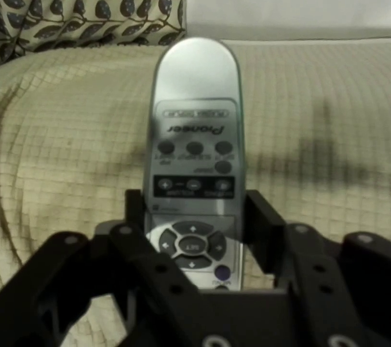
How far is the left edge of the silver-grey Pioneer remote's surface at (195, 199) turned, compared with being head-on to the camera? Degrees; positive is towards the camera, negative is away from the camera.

5

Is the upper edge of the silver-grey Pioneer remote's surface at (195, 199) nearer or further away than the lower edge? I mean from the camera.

nearer

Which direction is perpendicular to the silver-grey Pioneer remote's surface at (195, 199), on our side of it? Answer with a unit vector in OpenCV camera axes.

x=0.08, y=0.17, z=-0.98

